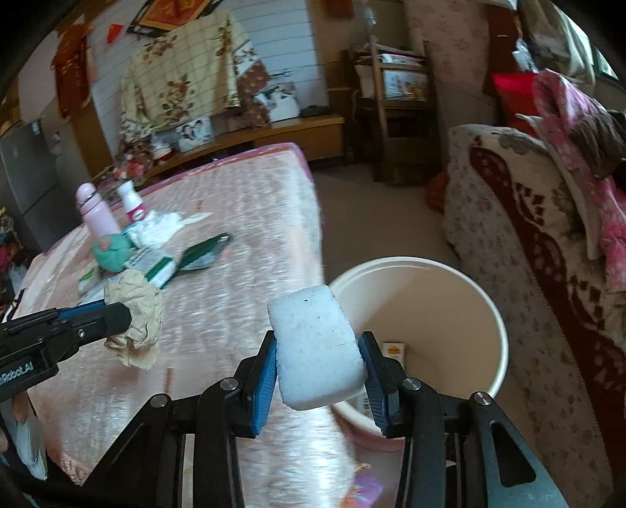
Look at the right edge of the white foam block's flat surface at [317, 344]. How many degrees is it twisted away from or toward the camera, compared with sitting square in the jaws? Toward the camera by 8°
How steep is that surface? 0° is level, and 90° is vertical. 4°
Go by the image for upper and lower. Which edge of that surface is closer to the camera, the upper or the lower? The lower edge
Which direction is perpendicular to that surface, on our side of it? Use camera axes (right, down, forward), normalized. x=-0.14, y=-0.72, z=-0.68
